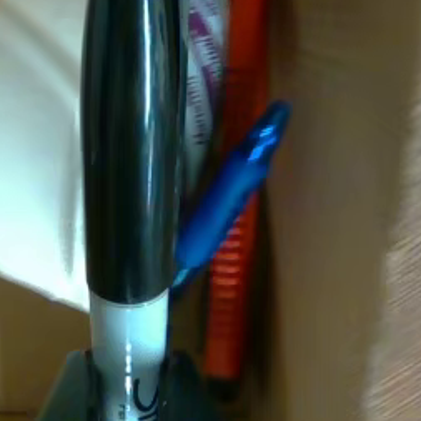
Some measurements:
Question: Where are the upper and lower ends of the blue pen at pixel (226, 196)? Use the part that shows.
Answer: (283, 102) and (170, 289)

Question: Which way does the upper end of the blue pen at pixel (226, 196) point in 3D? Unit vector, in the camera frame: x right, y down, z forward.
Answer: [0.50, -0.84, -0.22]

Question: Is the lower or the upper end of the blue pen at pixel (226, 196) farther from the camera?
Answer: Lower.

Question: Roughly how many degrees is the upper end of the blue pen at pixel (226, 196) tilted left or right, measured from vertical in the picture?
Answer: 31 degrees right.

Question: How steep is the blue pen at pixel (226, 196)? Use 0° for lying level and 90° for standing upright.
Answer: 3 degrees.

